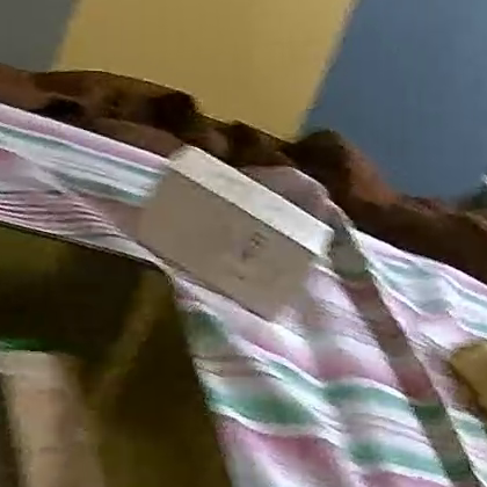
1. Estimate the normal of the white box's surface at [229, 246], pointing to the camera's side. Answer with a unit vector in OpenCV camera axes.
[-0.19, 0.27, -0.95]
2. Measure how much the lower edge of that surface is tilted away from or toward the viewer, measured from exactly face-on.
Away from the viewer by 16 degrees
